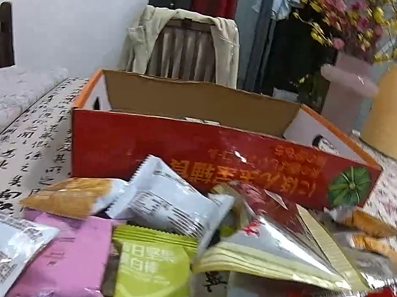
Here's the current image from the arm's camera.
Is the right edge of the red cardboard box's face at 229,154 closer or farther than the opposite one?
farther
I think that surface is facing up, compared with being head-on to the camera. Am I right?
no
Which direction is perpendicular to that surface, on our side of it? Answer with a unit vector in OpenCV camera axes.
[0.15, 0.43, -0.89]
